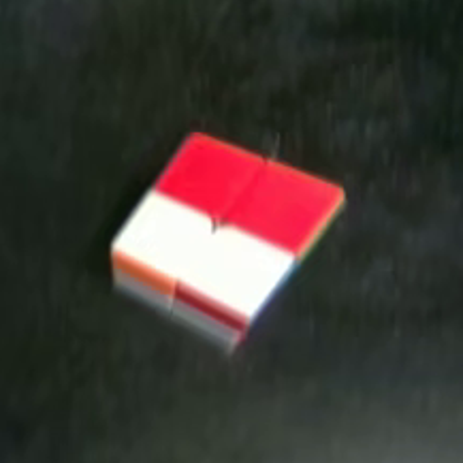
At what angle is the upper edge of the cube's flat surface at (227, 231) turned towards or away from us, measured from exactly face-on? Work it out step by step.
Normal (right, down, forward): (0.08, -0.35, -0.93)
Result: away from us by 20°
